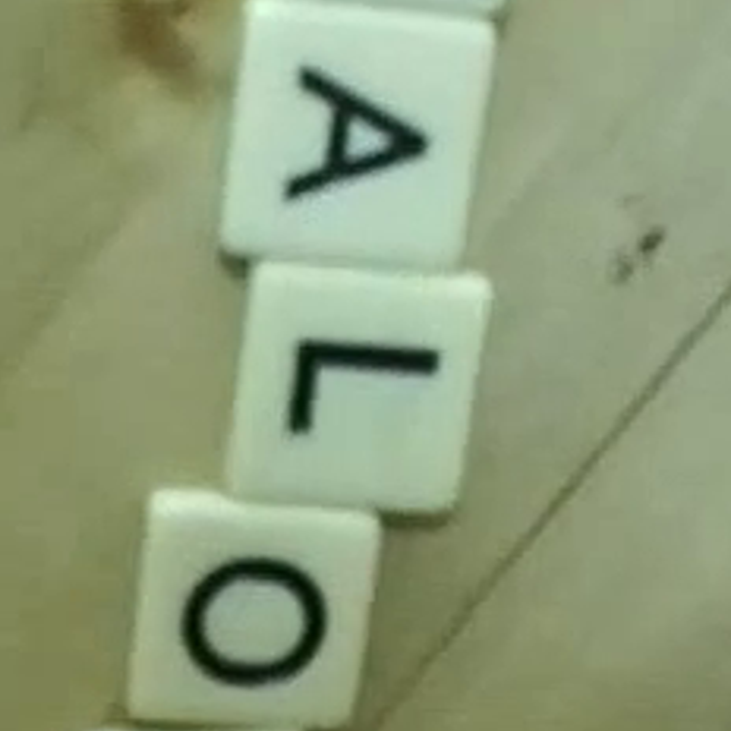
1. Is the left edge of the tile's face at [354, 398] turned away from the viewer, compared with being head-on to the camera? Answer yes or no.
no
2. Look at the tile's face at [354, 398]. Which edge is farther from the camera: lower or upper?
lower
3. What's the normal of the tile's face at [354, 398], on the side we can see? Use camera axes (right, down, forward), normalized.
(0.25, 0.22, -0.94)
